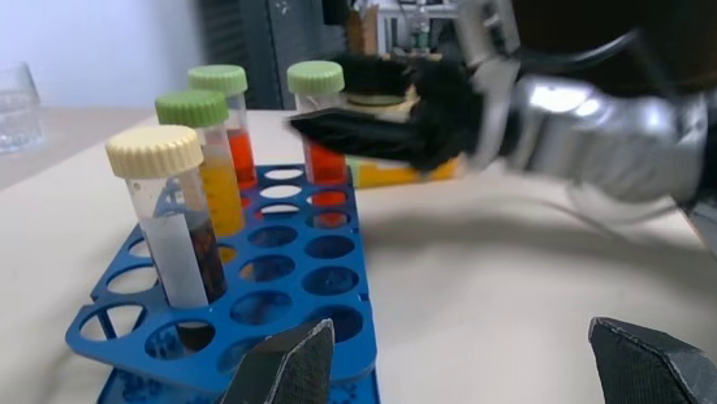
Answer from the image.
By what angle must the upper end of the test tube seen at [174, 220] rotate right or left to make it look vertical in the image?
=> Turn it 19° right
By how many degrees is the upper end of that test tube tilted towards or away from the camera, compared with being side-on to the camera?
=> 25° towards the camera
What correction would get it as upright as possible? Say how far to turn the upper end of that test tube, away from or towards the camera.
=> Turn it 1° away from the camera
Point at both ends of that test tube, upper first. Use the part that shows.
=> [143, 127] and [204, 305]
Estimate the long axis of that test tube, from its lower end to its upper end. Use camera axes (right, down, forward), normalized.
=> [-0.09, -0.90, -0.43]
